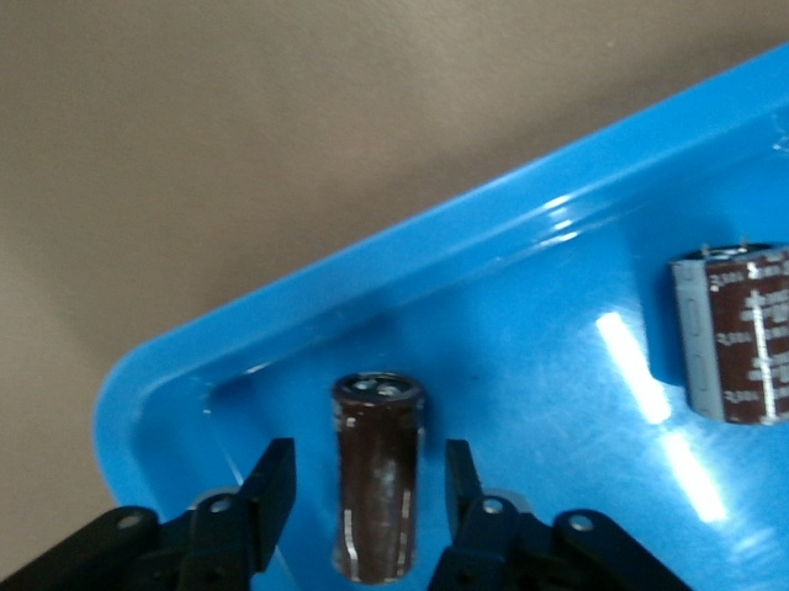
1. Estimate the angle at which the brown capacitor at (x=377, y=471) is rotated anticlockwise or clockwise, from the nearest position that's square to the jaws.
clockwise by 2°
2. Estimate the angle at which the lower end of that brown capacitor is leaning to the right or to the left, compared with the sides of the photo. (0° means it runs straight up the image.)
left by 1°
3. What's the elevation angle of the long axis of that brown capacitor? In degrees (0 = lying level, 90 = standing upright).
2°
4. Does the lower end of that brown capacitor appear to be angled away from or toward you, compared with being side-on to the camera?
away
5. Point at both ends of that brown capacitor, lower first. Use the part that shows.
(x=375, y=585) and (x=379, y=372)
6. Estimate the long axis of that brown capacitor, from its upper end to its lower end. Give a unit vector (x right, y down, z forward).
x=-0.02, y=0.99, z=0.17
